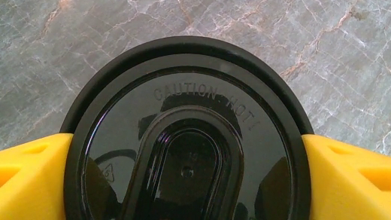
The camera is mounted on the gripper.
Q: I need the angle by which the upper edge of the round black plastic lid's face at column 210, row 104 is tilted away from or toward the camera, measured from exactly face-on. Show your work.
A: Normal (right, down, forward): (0.02, -0.07, -1.00)
Result: Away from the camera by 5°
